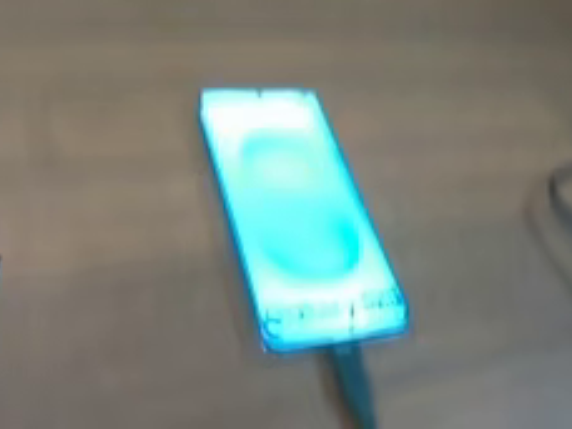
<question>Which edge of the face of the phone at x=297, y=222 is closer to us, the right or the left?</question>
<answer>left</answer>
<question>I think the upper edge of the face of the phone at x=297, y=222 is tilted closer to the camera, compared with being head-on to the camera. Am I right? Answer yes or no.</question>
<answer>no</answer>
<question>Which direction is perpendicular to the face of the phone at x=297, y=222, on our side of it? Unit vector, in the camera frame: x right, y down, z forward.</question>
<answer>[0.26, -0.64, -0.72]</answer>
